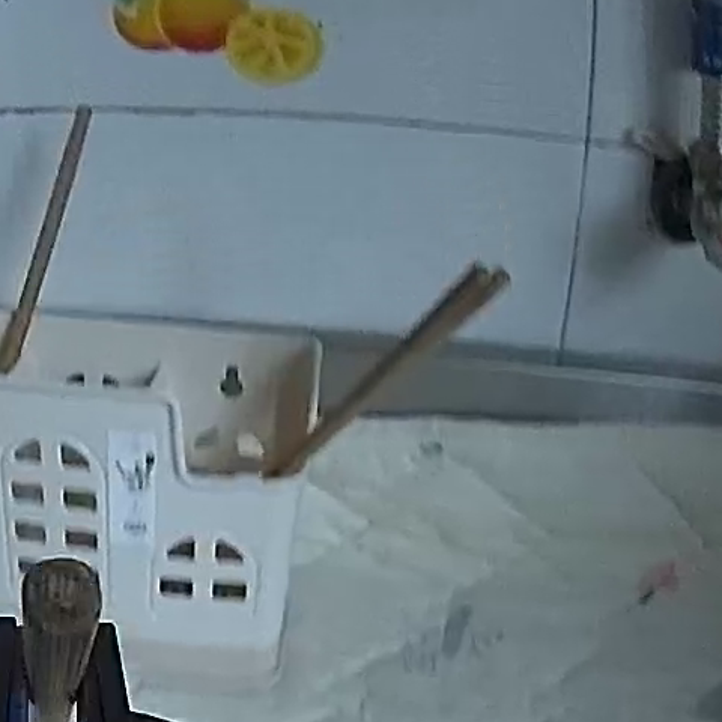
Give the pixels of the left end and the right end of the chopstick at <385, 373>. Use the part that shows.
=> <267, 481> and <499, 263>
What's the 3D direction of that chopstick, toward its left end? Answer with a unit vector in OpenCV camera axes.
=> x=-0.58, y=0.55, z=0.60
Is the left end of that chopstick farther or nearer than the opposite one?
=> farther
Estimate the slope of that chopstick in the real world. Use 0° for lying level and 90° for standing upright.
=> 53°
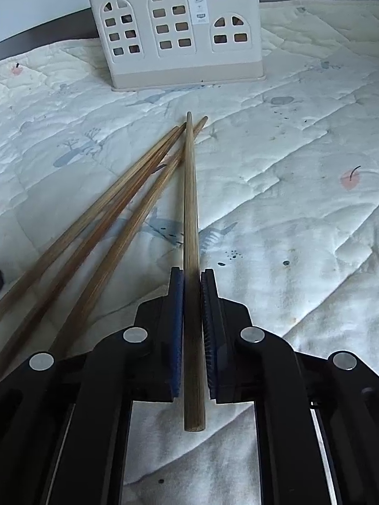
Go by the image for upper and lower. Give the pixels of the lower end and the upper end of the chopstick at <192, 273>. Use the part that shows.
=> <195, 432> and <188, 112>
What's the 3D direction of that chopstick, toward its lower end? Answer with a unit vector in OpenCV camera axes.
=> x=0.01, y=0.75, z=-0.66
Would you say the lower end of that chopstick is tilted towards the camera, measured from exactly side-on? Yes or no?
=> yes
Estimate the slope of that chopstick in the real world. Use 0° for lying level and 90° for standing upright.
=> 4°
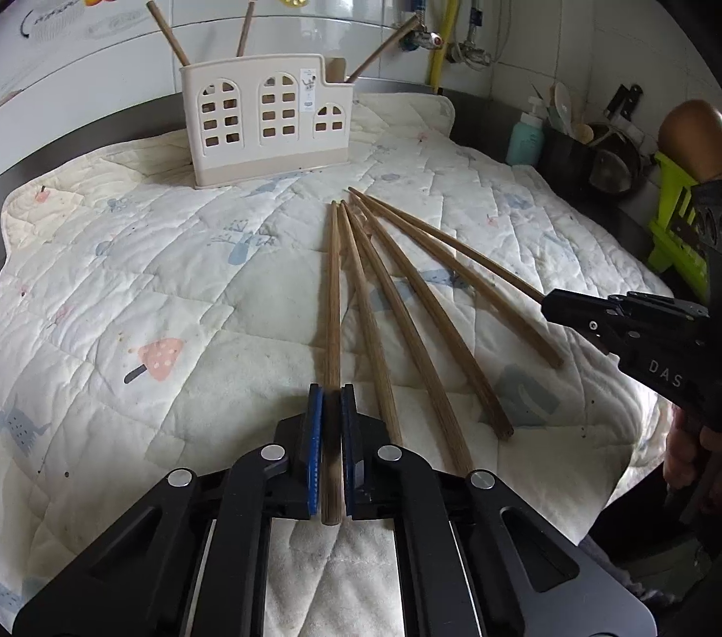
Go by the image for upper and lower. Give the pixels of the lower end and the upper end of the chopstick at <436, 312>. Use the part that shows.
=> <509, 438> and <351, 194>
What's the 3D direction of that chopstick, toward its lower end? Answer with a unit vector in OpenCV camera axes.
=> x=0.32, y=0.72, z=-0.61
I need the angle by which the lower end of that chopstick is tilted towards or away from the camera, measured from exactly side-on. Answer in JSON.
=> {"direction": "towards", "degrees": 41}
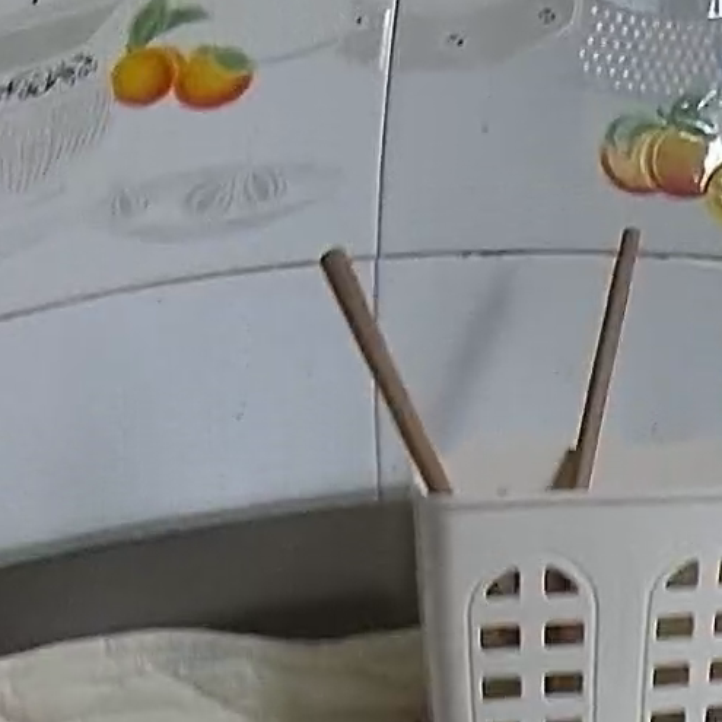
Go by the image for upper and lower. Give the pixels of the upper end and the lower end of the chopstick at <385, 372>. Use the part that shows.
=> <330, 249> and <443, 496>
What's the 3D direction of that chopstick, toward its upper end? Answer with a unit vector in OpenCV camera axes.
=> x=-0.42, y=-0.84, z=-0.34
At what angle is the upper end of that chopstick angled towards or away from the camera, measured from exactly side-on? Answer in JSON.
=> {"direction": "towards", "degrees": 22}
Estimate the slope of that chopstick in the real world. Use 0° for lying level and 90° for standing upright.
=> 64°
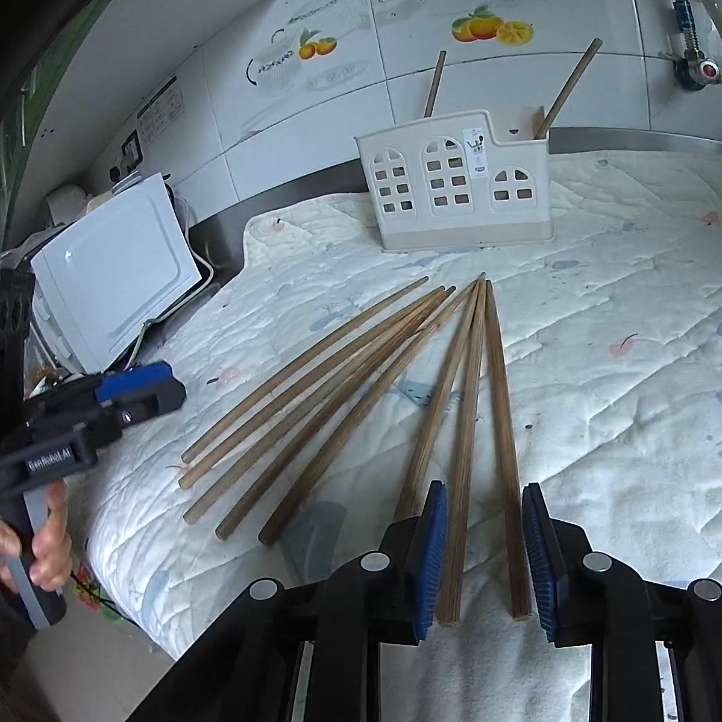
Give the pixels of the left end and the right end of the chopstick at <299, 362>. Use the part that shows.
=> <182, 460> and <427, 276>
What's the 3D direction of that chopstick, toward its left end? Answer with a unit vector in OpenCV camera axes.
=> x=-0.76, y=0.56, z=-0.34
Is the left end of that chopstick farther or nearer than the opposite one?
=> nearer
